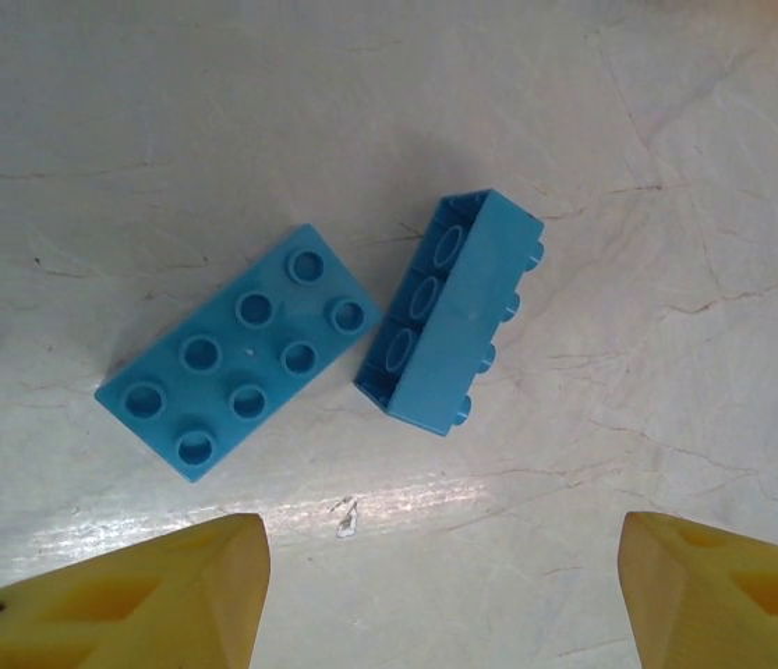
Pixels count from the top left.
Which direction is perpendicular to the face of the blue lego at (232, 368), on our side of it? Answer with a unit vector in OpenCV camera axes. (0.32, 0.13, -0.94)
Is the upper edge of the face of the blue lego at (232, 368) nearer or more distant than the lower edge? Nearer.
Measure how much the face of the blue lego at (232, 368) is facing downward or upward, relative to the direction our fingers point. Upward by 17°.
